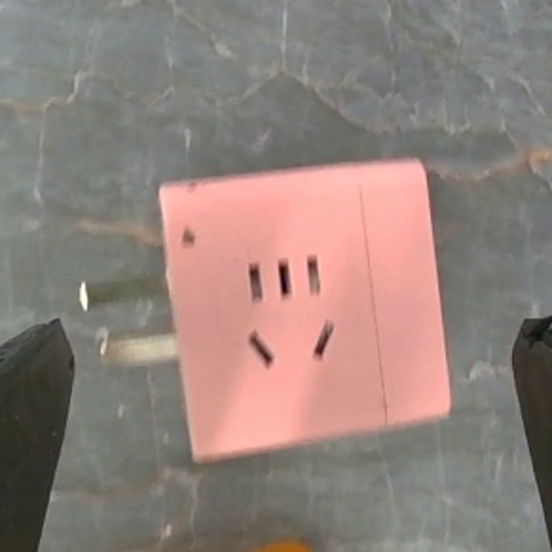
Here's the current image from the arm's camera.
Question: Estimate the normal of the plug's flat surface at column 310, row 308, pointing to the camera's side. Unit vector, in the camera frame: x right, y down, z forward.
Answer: (0.15, 0.06, -0.99)

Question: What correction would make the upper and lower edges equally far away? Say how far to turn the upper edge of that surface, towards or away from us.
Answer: Turn it away from us by 6 degrees

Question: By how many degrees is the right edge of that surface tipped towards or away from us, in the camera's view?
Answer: Away from us by 11 degrees

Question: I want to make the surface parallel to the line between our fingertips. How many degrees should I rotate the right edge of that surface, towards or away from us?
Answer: Turn it towards us by 10 degrees

